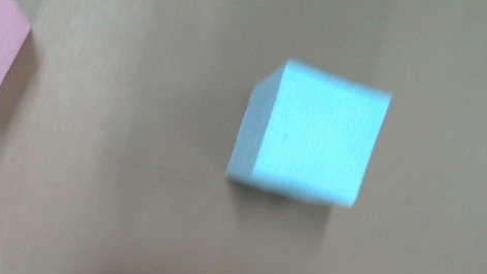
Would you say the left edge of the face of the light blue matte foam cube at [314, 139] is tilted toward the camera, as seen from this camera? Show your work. Normal (right, down, forward): x=0.24, y=-0.07, z=-0.97
Result: Yep.
